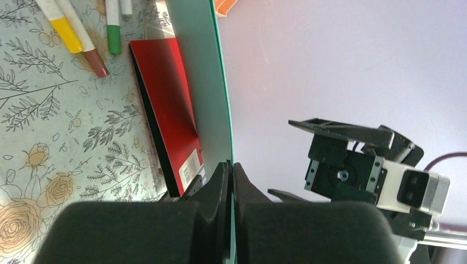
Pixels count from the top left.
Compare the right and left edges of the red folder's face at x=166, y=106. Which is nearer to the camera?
left
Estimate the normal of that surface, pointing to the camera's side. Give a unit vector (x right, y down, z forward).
(0.96, -0.11, -0.26)
